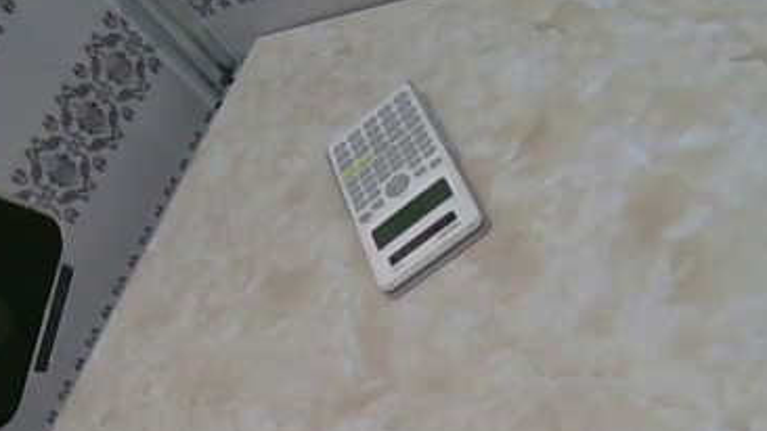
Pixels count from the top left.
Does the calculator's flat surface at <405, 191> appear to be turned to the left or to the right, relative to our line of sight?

To the left

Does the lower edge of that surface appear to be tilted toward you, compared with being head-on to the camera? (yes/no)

Yes

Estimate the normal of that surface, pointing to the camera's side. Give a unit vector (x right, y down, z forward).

(-0.56, -0.58, -0.59)

